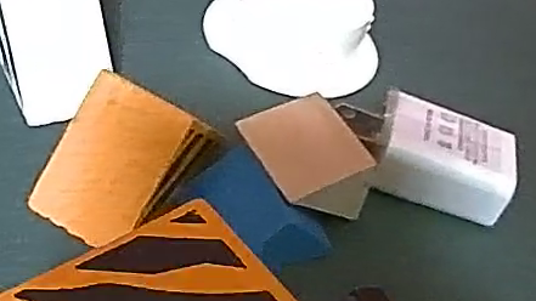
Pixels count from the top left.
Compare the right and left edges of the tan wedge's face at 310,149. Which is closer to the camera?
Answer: left
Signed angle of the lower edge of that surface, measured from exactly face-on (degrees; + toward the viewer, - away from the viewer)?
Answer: 38
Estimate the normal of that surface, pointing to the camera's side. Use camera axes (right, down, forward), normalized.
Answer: [0.10, -0.61, -0.78]
